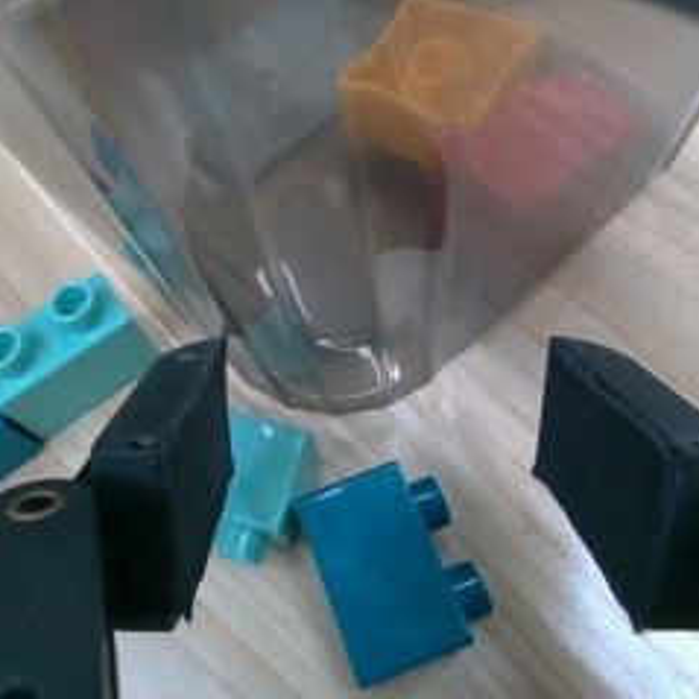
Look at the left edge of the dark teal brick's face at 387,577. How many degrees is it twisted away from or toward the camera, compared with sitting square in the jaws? away from the camera by 6 deg
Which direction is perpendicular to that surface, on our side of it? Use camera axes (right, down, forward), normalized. (-0.08, -0.40, -0.91)
